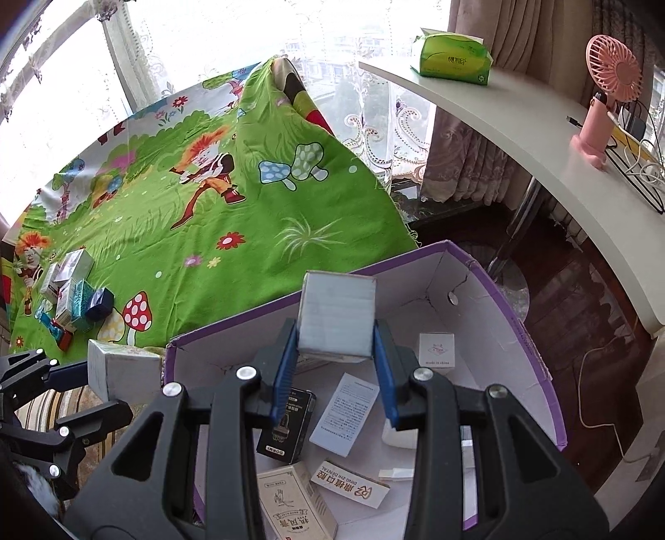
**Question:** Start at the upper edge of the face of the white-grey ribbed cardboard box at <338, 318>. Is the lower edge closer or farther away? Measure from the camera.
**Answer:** closer

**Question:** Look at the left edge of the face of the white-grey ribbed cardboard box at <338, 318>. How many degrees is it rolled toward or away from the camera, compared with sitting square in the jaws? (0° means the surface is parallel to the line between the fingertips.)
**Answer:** 0°

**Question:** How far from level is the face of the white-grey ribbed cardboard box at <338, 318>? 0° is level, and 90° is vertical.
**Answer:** 11°

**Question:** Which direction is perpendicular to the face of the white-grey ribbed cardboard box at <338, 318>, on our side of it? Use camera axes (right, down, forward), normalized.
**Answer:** [-0.01, -0.41, -0.91]

